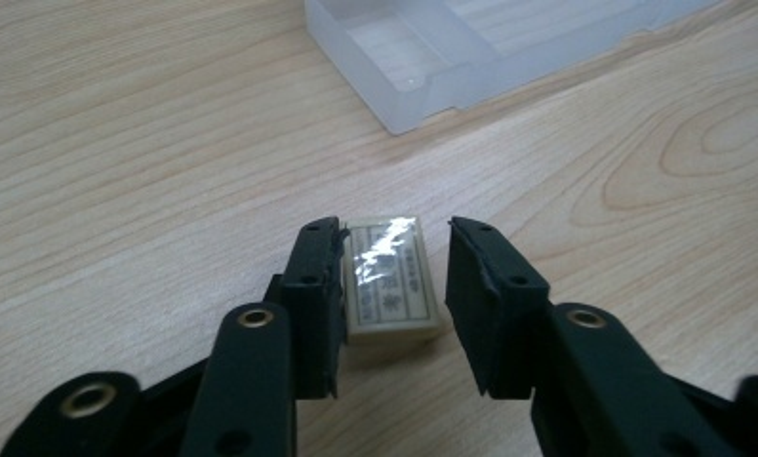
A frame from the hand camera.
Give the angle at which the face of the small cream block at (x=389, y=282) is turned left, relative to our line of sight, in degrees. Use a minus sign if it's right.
-7
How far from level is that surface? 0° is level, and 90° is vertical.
2 degrees.
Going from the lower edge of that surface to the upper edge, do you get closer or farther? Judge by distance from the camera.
Farther.
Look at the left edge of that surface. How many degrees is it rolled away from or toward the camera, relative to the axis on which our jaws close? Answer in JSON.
{"direction": "toward", "degrees": 2}
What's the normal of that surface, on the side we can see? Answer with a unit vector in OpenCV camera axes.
(0.09, -0.53, -0.84)
